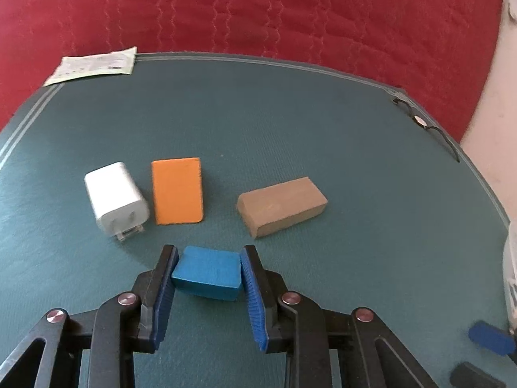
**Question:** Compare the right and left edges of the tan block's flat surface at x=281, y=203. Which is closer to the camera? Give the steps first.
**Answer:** Normal (right, down, forward): (0.23, -0.62, -0.75)
Result: Left.

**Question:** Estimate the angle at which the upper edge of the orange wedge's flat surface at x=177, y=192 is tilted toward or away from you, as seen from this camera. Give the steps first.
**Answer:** Normal (right, down, forward): (0.33, 0.08, -0.94)
Result: Toward by 4 degrees.

